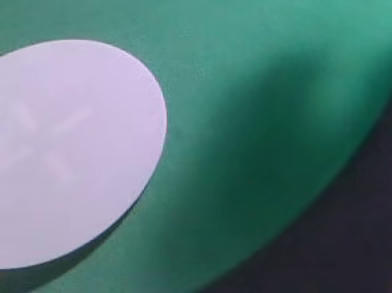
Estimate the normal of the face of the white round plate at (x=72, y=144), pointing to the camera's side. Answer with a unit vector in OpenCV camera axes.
x=-0.24, y=-0.36, z=-0.90
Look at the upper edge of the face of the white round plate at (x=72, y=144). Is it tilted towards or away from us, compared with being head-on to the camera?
away
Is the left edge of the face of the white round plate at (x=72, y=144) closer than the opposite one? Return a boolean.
false
